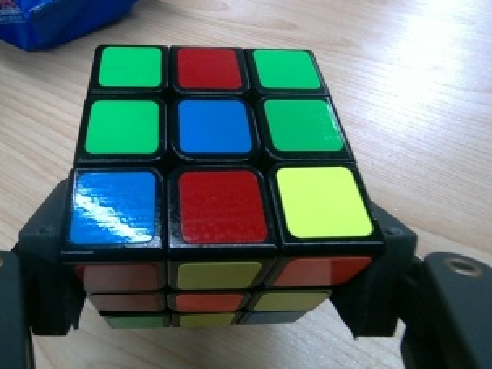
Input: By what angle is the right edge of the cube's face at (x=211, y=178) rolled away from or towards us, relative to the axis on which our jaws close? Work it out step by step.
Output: Normal (right, down, forward): [0.19, -0.51, -0.84]
Line between the fingertips: [0.98, 0.00, 0.22]
Result: 0°
